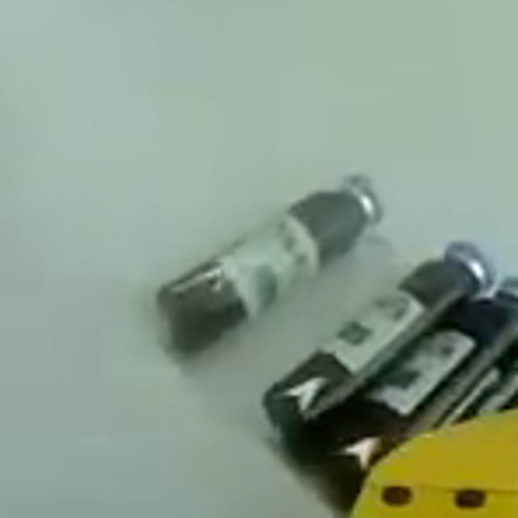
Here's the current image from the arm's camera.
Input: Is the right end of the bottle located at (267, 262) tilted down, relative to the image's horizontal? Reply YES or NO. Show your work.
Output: Ends: right (374, 192); left (162, 332)
Result: NO
